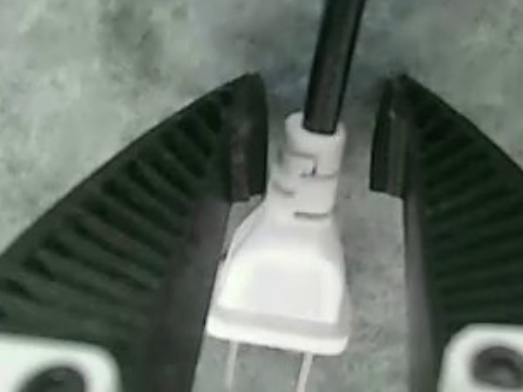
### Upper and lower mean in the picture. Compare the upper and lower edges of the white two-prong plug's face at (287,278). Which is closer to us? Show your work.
Normal (right, down, forward): x=-0.16, y=0.44, z=-0.88
Result: The upper edge

